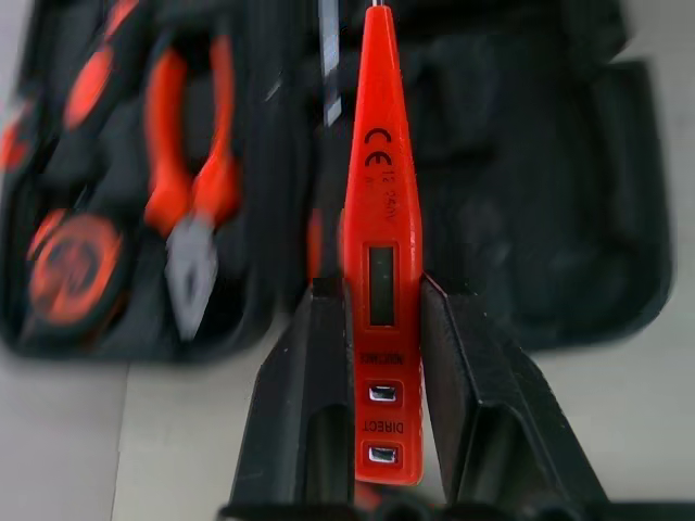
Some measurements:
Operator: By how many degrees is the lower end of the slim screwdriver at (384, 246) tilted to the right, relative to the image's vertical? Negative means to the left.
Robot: 2
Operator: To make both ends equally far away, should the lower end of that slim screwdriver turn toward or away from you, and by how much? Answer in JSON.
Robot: {"turn": "away", "degrees": 3}
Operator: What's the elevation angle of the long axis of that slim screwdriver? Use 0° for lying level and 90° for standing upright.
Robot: 11 degrees
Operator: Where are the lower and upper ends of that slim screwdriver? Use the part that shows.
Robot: (390, 484) and (377, 0)
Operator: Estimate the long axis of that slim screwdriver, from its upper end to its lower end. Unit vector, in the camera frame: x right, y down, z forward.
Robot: [0.03, 1.00, -0.01]
